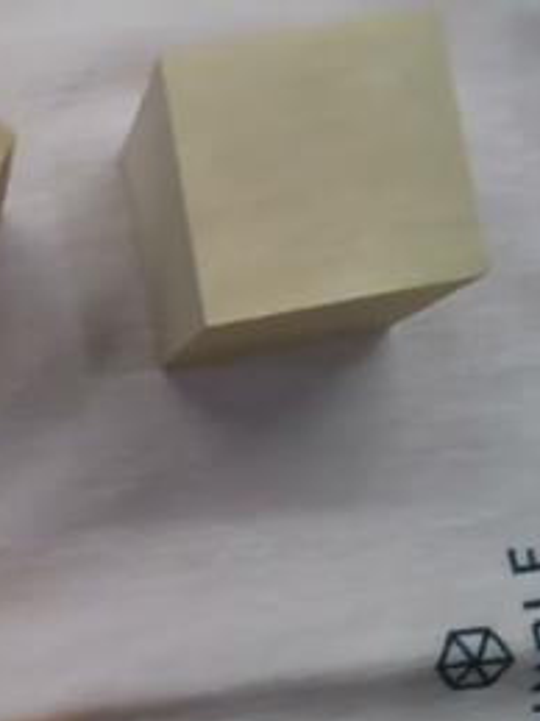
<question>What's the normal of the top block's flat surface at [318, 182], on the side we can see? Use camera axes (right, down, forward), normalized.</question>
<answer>[0.24, -0.14, -0.96]</answer>
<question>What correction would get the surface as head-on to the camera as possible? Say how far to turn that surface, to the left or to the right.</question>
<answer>turn it 16° left</answer>
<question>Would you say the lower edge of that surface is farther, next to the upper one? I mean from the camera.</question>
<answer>no</answer>
